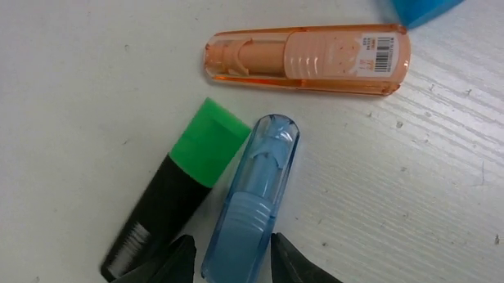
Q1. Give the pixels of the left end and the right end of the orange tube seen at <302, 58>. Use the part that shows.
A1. <203, 55> and <410, 62>

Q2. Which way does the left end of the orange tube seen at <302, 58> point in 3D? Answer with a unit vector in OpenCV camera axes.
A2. [-0.98, -0.08, 0.19]

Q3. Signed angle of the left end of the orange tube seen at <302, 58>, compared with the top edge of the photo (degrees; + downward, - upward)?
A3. -2

